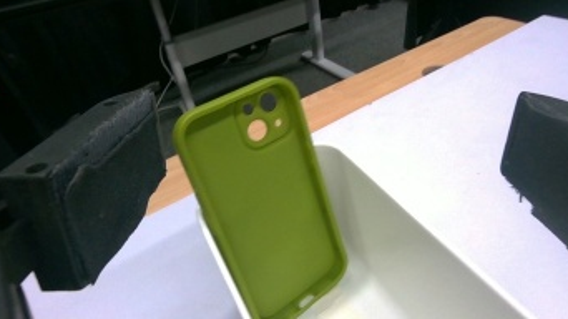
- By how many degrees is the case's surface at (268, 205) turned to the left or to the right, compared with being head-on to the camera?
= 28 degrees right
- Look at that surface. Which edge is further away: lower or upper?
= Lower
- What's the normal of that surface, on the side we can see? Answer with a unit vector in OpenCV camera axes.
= (0.48, 0.23, -0.85)
